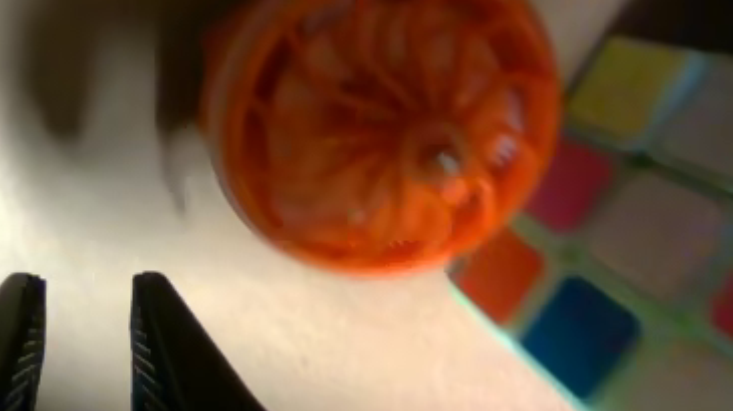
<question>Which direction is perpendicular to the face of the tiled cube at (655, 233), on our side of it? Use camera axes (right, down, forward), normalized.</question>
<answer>[-0.74, -0.34, -0.59]</answer>
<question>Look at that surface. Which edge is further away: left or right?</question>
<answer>left</answer>
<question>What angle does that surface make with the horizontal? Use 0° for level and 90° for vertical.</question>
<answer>86 degrees</answer>
